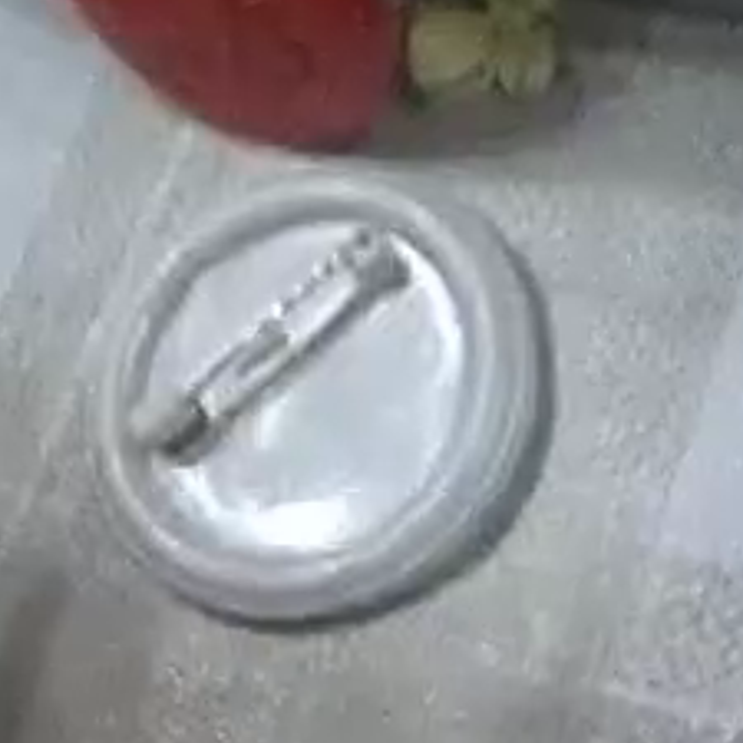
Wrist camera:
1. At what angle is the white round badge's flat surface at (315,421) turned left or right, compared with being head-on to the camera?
28 deg left
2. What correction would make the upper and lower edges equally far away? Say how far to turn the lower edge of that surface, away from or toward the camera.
Turn it 20 deg away from the camera
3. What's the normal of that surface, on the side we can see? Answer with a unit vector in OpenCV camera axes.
[-0.43, -0.32, -0.84]
